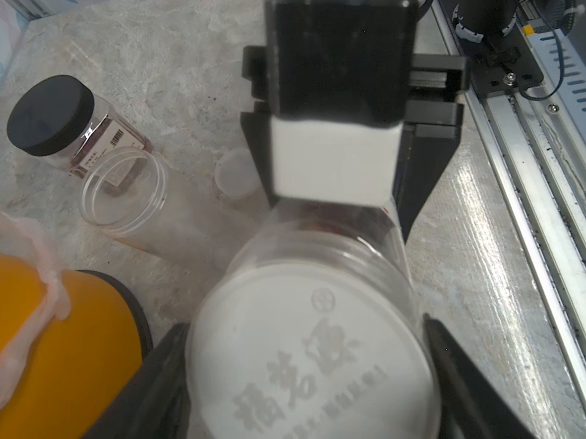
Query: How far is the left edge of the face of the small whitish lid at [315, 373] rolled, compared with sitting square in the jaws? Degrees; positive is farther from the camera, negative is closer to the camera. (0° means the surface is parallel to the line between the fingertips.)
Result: 7
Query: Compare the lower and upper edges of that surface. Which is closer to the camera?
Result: the upper edge
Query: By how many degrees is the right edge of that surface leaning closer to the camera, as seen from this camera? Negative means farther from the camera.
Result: 6
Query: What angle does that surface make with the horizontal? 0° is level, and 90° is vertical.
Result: 31°
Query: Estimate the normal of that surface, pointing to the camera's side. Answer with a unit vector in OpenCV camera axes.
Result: (-0.15, 0.25, -0.96)
